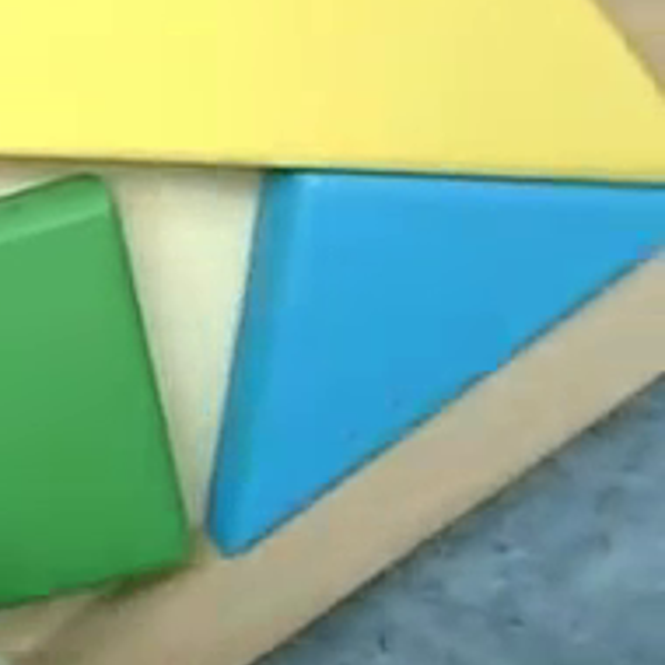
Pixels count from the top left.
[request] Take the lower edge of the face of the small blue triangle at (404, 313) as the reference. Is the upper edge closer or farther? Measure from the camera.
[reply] Closer.
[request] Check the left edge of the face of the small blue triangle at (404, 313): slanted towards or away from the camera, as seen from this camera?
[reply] Towards.
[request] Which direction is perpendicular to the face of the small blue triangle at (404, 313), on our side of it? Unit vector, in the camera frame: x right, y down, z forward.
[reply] x=0.37, y=0.31, z=-0.88
